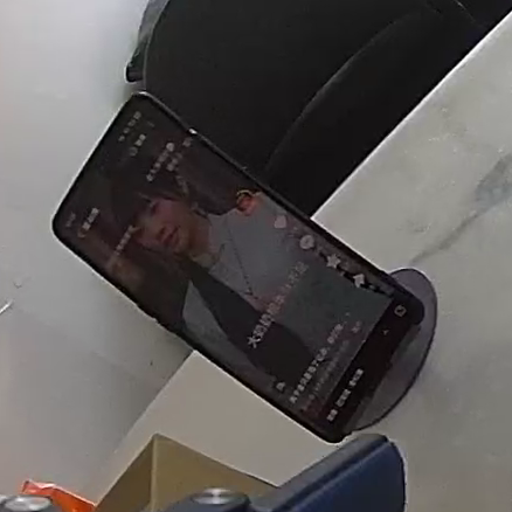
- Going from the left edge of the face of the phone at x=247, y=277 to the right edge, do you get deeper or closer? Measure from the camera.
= closer
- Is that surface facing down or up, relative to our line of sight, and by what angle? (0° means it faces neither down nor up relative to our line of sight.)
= 3° down
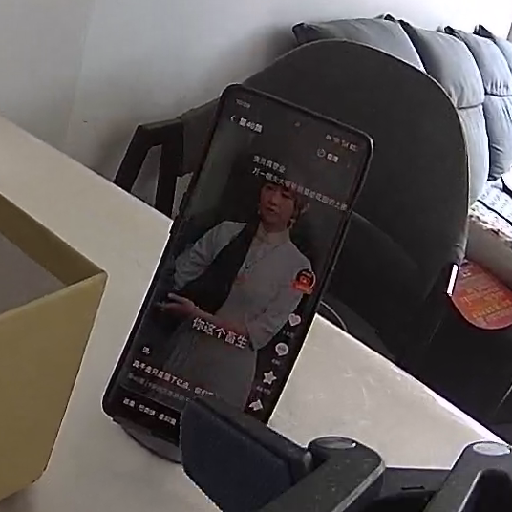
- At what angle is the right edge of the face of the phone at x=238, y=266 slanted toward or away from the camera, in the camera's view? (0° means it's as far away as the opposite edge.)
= 2° away
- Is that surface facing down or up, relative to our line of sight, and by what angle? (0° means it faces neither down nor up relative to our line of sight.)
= 2° down
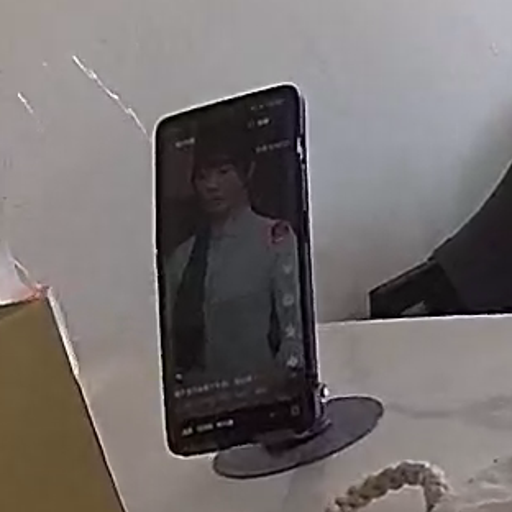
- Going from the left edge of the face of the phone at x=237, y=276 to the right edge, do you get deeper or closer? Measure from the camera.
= closer
